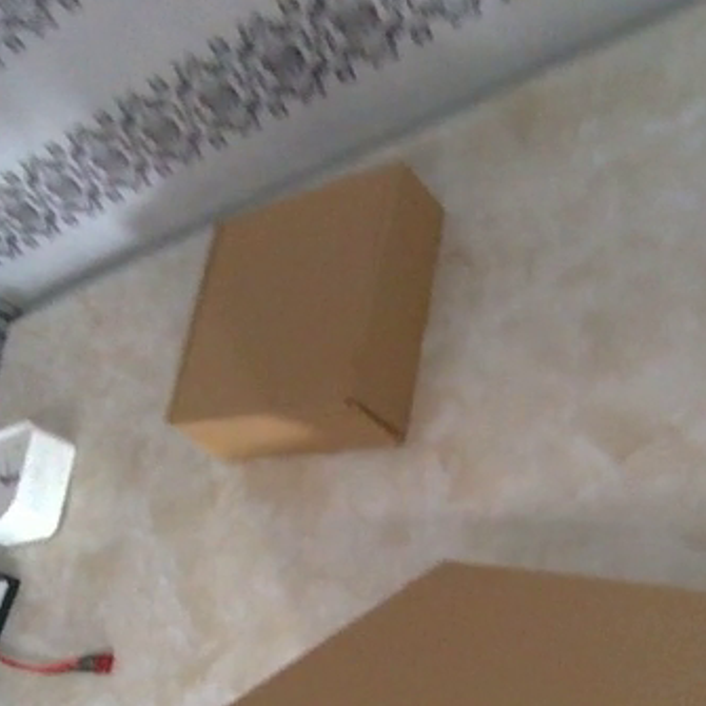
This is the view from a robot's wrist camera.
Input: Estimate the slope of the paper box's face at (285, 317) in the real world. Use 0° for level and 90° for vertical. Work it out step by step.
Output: Normal (right, down, forward): [-0.59, -0.45, -0.68]
Up: [-0.59, -0.45, -0.67]
Result: 1 degree
